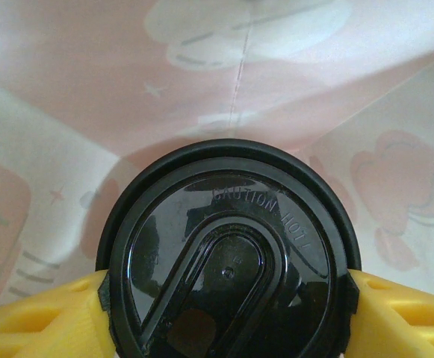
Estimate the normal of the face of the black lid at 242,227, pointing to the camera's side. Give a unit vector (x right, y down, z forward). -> [-0.02, -0.23, -0.97]
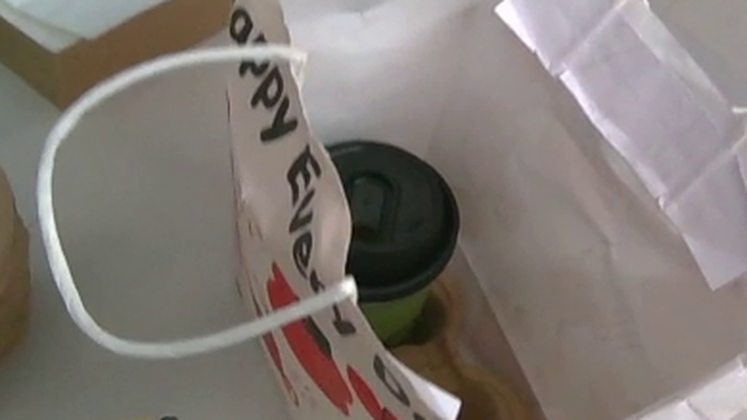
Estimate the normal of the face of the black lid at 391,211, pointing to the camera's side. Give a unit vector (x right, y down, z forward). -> [0.07, -0.59, -0.80]
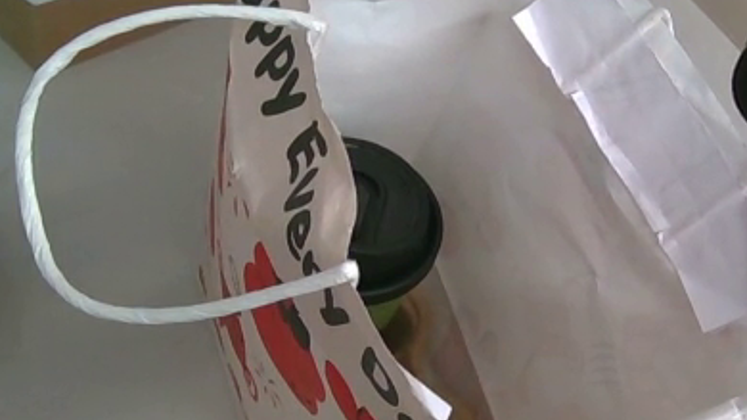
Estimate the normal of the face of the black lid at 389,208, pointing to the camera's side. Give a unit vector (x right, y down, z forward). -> [0.23, -0.58, -0.78]
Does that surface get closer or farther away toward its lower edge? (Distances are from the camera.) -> closer
